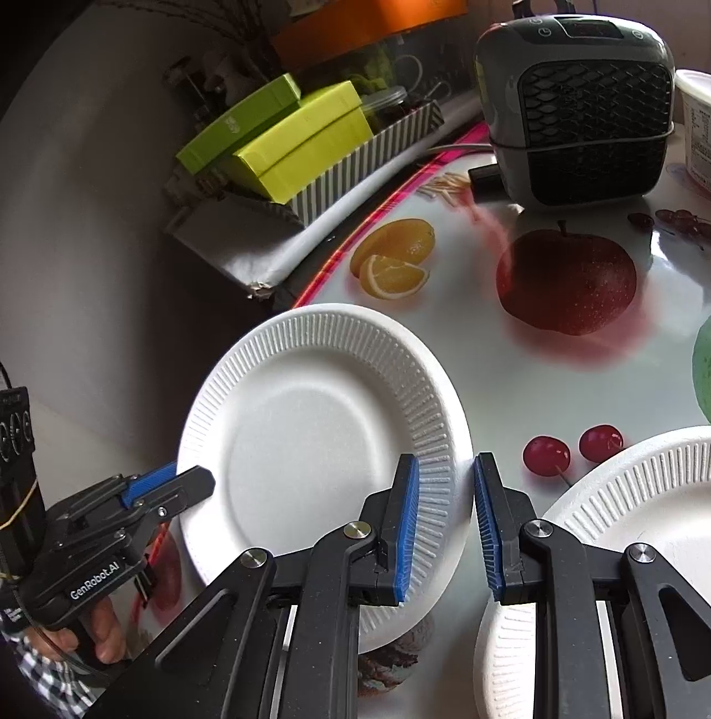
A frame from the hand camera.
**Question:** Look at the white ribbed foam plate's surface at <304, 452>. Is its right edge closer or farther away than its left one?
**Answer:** closer

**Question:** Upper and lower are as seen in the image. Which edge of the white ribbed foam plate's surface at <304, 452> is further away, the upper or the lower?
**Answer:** upper

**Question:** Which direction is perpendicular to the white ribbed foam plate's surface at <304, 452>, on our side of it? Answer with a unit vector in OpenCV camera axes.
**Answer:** (-0.46, -0.38, -0.80)

